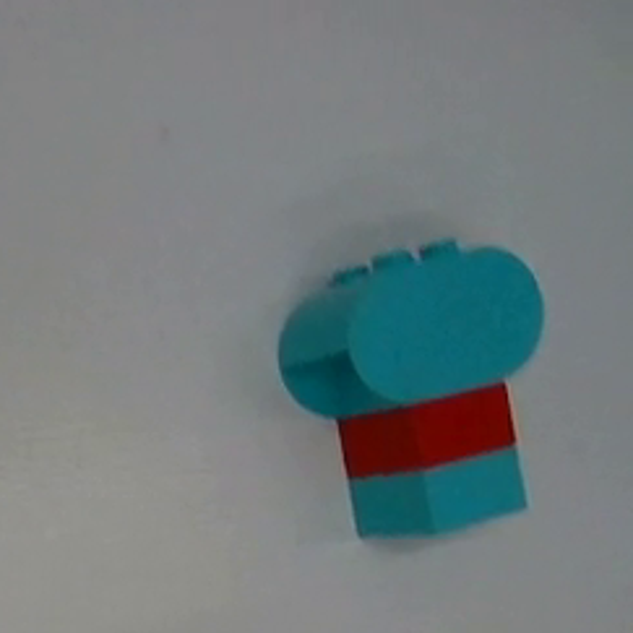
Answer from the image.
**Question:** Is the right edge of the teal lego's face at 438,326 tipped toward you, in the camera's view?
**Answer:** no

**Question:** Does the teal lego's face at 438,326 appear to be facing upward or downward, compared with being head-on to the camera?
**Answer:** upward

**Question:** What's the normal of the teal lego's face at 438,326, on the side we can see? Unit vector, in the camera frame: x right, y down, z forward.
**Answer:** (0.58, -0.21, -0.79)

